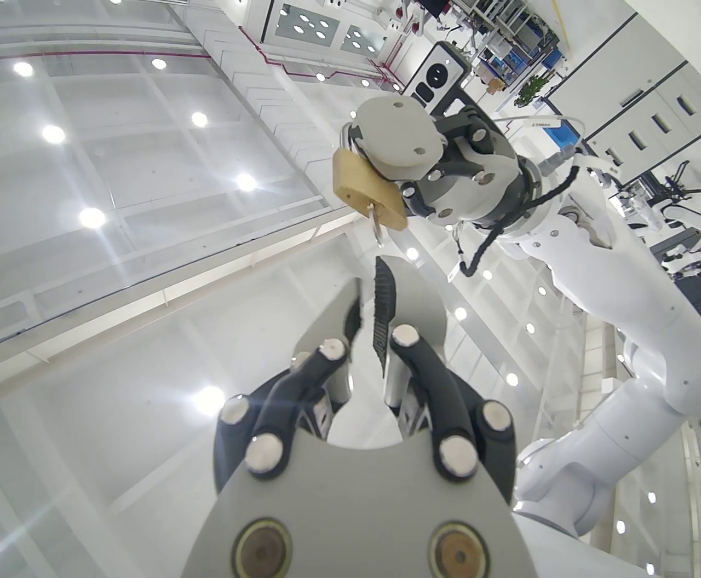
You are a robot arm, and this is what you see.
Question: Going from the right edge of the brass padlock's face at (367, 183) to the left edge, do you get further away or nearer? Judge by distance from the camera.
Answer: Nearer

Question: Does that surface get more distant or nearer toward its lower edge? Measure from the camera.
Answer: Nearer

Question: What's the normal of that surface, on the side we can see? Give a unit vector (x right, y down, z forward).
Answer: [0.37, -0.33, -0.87]

